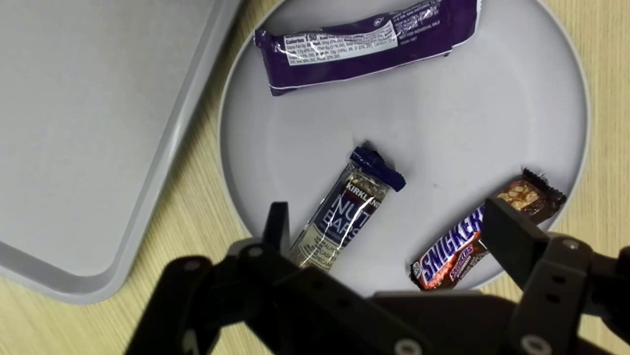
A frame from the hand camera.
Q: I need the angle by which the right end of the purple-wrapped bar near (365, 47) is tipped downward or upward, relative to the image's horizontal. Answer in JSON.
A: {"direction": "up", "degrees": 13}
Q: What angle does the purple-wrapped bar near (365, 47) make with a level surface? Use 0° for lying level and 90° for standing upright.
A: 0°
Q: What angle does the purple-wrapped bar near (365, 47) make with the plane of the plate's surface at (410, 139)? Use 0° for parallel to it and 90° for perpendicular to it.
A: 0°
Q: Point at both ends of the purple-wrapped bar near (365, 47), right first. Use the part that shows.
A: (482, 21) and (261, 71)
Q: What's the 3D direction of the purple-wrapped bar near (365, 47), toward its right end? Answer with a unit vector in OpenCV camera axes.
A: x=0.97, y=-0.17, z=-0.15
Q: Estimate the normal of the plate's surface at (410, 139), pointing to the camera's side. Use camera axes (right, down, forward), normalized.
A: x=-0.08, y=0.33, z=-0.94
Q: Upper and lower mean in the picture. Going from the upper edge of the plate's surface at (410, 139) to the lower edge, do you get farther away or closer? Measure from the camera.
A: Farther away
